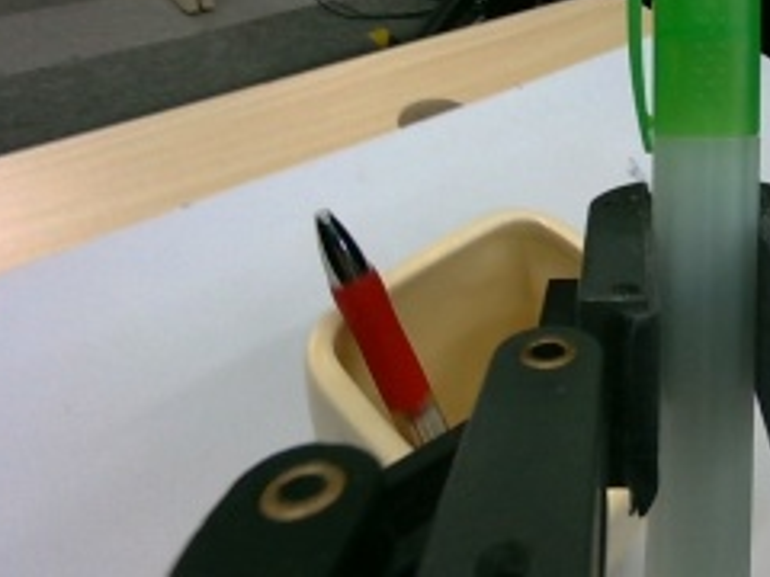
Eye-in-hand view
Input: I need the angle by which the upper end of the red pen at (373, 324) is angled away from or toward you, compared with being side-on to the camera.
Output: toward me by 27°
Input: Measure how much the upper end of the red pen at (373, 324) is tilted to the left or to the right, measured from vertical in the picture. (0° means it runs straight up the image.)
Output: to the left by 26°
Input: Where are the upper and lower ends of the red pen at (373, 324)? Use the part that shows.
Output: (318, 211) and (429, 437)
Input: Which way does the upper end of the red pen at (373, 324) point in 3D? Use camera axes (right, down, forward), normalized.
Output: [-0.38, -0.83, -0.41]
